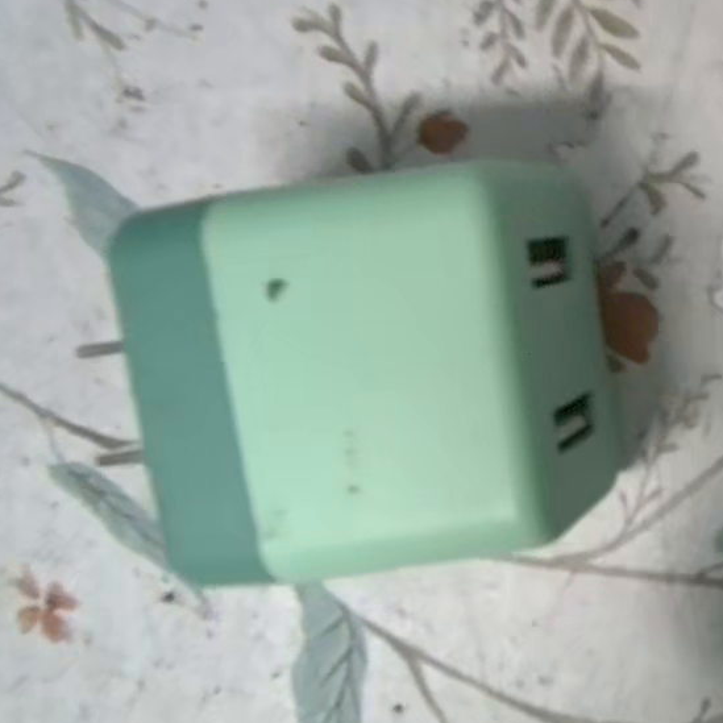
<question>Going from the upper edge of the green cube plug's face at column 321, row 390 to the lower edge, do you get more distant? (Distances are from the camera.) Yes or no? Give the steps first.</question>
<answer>Normal (right, down, forward): x=-0.54, y=0.19, z=-0.82
Result: yes</answer>
